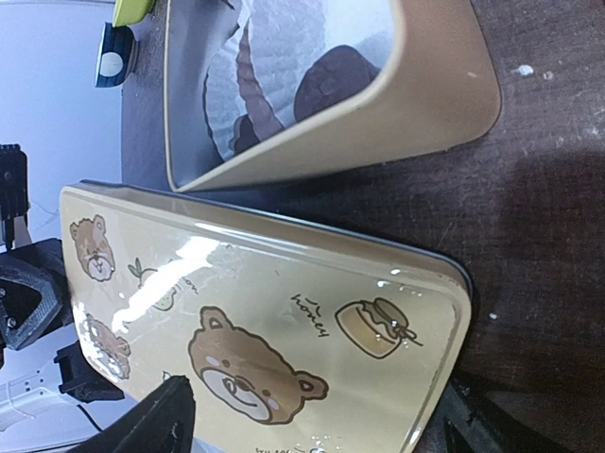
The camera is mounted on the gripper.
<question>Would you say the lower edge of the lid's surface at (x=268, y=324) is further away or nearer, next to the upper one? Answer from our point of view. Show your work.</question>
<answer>Normal (right, down, forward): (-0.37, 0.21, -0.90)
Result: Further away</answer>
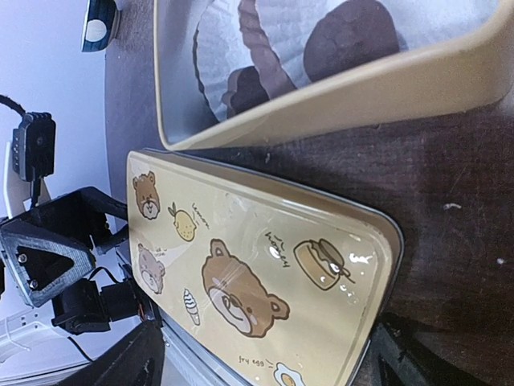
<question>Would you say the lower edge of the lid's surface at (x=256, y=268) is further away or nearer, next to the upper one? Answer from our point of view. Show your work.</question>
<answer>Normal (right, down, forward): (-0.67, 0.16, -0.72)
Result: Further away</answer>
